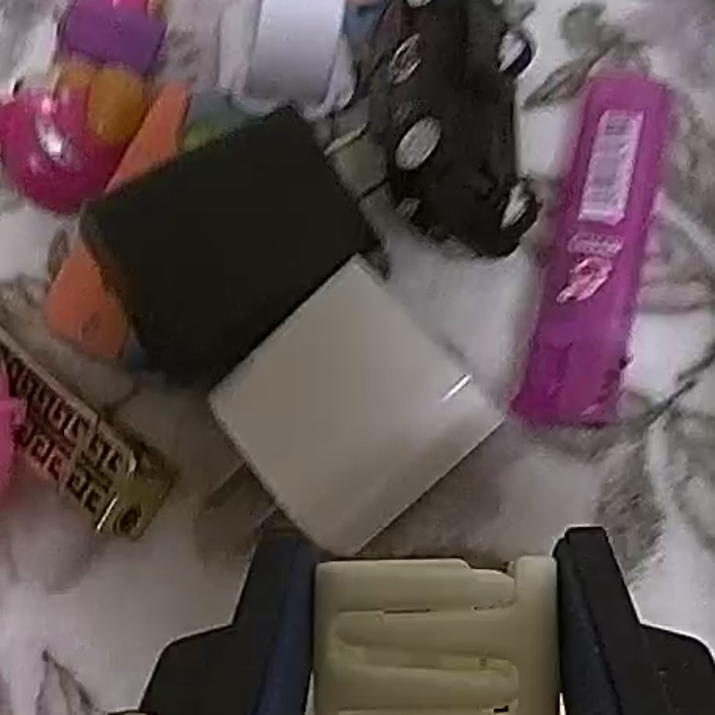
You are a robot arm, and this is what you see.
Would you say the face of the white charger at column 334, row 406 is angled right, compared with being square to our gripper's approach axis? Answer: no
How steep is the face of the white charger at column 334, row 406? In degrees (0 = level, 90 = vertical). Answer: 2°
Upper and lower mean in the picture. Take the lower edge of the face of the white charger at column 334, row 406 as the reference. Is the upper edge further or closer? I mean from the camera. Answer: further
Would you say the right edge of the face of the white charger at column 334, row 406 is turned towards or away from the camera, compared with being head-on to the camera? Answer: towards
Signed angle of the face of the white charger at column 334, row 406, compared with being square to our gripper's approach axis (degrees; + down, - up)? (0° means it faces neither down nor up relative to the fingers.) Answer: -37
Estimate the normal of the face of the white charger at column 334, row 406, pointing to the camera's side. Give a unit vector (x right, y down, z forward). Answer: x=-0.34, y=-0.33, z=-0.88
